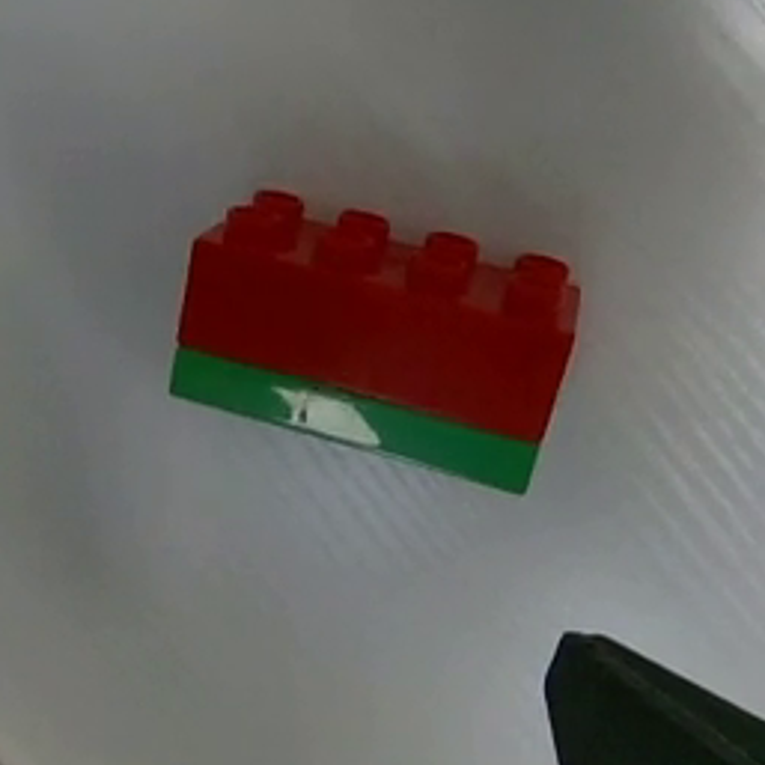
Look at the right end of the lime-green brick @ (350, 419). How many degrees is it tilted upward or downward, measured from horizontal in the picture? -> 15 degrees downward
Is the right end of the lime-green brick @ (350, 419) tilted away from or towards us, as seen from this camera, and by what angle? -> 7 degrees towards us
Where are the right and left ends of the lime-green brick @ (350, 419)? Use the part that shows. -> (532, 470) and (172, 370)
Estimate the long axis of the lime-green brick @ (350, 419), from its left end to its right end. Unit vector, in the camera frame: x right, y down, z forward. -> (0.96, 0.26, -0.11)
